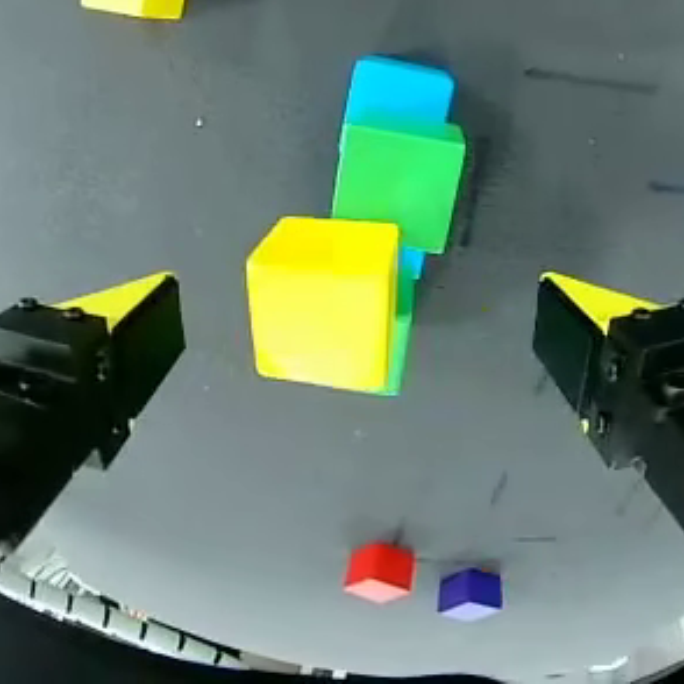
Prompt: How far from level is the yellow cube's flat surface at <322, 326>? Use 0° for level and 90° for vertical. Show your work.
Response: Normal (right, down, forward): (-0.17, 0.56, -0.81)
Up: (-0.19, 0.56, -0.80)
Result: 2°

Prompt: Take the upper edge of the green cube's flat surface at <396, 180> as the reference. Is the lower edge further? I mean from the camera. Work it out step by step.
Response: Normal (right, down, forward): (-0.19, 0.57, -0.80)
Result: yes

